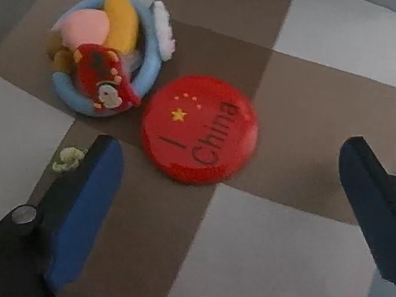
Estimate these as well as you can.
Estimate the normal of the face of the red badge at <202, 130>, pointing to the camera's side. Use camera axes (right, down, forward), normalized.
[-0.03, -0.29, -0.96]
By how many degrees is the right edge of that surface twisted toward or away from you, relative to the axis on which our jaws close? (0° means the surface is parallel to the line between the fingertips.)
3° away
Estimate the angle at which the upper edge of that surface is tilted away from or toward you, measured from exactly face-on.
20° away
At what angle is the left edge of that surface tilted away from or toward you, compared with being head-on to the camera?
1° away
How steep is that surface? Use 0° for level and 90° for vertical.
4°
